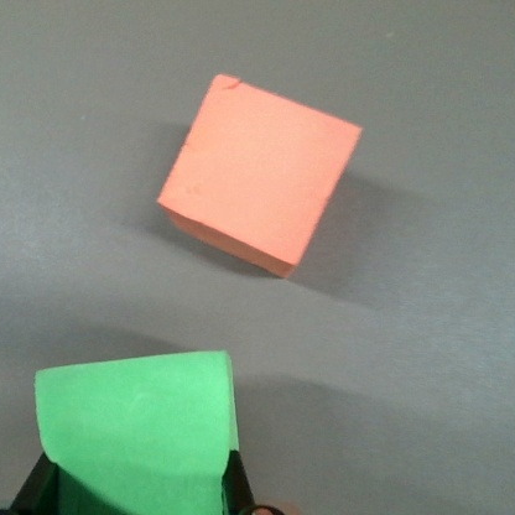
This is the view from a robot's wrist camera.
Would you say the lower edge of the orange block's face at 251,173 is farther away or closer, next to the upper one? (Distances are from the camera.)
Closer
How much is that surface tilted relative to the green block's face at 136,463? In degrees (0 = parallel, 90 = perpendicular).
7 degrees
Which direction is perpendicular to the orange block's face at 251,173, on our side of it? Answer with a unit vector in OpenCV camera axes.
x=-0.03, y=-0.12, z=-0.99
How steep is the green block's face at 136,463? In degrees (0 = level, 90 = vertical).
6 degrees
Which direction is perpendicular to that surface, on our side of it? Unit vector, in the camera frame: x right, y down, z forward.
x=0.05, y=-0.21, z=-0.98
